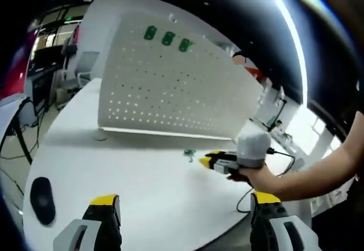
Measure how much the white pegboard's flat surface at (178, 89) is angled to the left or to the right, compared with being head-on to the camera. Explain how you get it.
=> Normal (right, down, forward): [0.40, 0.54, -0.74]
Result: Right by 24 deg.
